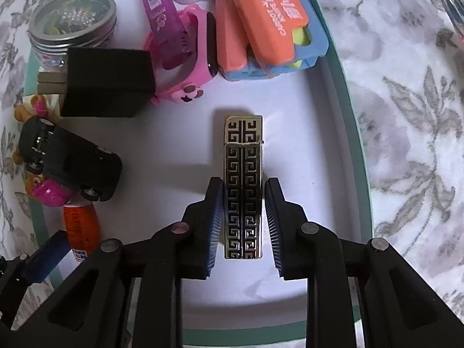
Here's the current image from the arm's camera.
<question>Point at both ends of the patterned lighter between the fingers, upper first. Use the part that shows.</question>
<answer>[244, 114] and [241, 259]</answer>
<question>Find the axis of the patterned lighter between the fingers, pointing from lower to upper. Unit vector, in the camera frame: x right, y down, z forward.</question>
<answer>(0.02, -1.00, -0.09)</answer>
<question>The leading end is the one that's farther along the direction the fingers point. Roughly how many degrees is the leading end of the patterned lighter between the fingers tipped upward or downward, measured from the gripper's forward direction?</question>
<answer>68 degrees upward</answer>
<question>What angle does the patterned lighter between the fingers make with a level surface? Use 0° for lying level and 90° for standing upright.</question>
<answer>1 degree</answer>
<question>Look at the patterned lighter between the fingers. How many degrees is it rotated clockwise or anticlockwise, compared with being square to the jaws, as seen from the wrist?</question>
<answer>1 degree clockwise</answer>
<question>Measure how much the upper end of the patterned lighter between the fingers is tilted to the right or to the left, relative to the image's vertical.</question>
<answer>1 degree to the right</answer>
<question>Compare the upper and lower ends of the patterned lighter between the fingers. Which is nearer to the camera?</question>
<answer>The upper end</answer>
